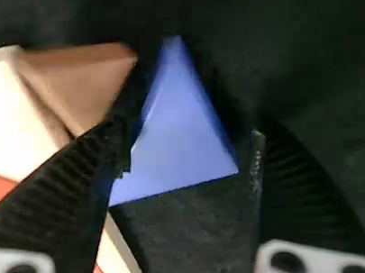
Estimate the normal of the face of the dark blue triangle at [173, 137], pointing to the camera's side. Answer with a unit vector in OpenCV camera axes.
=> [0.02, 0.65, -0.76]
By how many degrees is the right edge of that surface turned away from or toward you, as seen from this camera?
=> 0 degrees
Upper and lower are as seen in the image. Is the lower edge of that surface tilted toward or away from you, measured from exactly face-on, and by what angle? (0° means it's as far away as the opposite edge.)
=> away by 41 degrees
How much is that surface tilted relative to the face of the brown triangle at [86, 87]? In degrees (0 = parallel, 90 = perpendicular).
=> 20 degrees
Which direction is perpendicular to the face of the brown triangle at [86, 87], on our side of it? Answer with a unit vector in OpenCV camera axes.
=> [0.33, 0.73, -0.60]
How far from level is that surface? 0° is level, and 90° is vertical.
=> 19 degrees
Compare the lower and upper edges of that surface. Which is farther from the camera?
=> lower
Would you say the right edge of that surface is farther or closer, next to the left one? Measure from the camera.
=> farther
